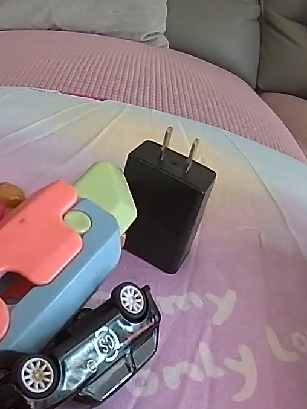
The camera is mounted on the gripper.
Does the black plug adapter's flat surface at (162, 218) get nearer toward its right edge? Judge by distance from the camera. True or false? True
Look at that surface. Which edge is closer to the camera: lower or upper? Upper
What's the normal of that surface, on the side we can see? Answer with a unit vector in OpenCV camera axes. (-0.35, 0.38, -0.86)
